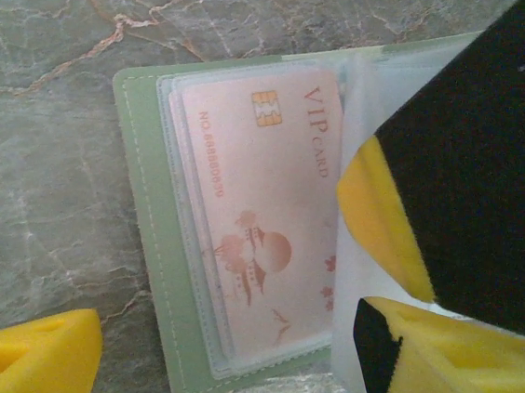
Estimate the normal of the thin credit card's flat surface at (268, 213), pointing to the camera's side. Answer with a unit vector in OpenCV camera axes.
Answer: x=0.27, y=0.00, z=-0.96
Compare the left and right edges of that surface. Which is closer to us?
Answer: Left
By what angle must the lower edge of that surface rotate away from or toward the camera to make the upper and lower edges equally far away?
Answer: Turn it toward the camera by 2 degrees
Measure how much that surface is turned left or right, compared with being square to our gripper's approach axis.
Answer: Right by 13 degrees
